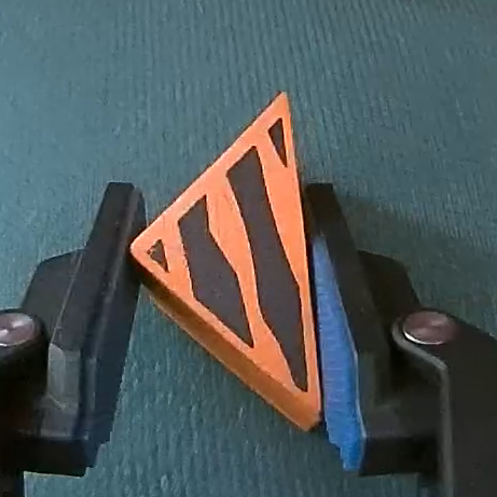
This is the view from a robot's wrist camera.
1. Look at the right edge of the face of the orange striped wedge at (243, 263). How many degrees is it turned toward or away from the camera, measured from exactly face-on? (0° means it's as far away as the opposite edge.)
Toward by 1 degree
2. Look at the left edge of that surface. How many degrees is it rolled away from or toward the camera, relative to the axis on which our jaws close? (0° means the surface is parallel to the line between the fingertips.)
Away by 3 degrees
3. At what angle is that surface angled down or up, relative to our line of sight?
Up by 22 degrees
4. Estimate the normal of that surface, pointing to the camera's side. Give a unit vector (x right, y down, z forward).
[0.00, -0.39, -0.92]
